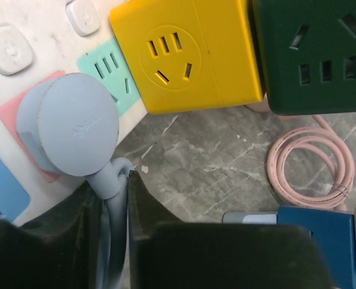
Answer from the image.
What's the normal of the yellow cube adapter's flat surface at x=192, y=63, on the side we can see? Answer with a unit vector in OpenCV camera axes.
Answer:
[-0.38, 0.59, -0.71]
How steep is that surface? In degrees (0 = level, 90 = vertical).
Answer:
74°
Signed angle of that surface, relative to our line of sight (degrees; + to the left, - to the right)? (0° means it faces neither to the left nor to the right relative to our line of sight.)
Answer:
21
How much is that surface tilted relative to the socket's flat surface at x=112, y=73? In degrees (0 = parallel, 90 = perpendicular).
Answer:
86°
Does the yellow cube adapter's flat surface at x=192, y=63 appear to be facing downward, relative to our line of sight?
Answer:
yes
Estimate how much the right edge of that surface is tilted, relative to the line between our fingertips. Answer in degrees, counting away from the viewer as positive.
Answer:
-31
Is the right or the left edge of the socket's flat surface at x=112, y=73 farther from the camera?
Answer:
right
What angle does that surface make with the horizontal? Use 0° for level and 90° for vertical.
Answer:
21°
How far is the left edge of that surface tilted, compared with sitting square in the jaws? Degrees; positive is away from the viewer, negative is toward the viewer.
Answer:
-46
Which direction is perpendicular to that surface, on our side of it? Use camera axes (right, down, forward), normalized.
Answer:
[0.84, 0.01, -0.54]
